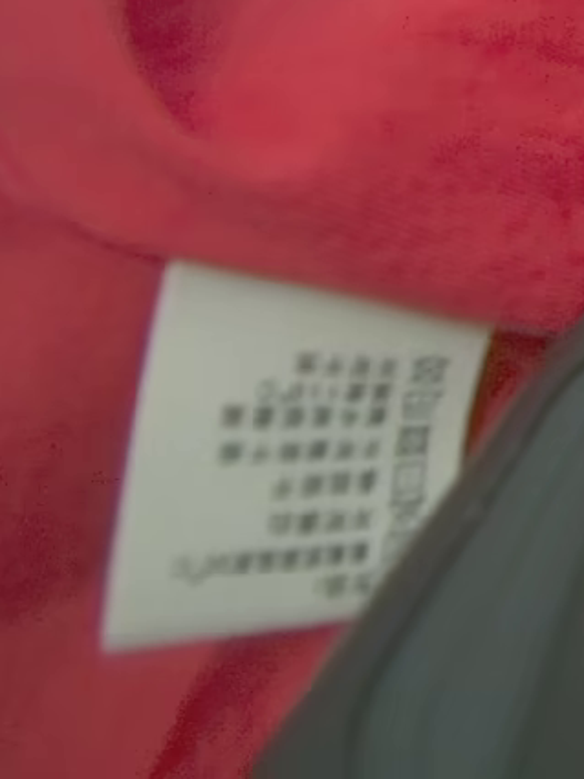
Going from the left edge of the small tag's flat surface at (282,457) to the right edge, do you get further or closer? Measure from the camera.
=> further
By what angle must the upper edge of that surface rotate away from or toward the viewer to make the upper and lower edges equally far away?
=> turn it away from the viewer by 6 degrees
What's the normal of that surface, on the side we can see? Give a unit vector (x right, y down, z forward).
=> (0.18, 0.04, -0.98)
